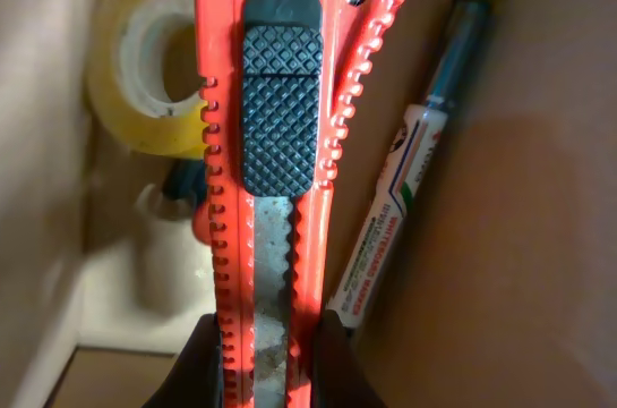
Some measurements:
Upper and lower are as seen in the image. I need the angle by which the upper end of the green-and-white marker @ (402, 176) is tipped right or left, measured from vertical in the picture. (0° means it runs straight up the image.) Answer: 24° right
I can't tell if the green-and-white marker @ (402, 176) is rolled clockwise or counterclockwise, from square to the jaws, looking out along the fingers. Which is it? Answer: Clockwise
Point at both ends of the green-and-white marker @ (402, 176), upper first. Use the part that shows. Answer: (478, 0) and (338, 323)
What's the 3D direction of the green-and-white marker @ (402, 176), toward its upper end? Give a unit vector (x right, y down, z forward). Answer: [0.33, -0.91, -0.25]
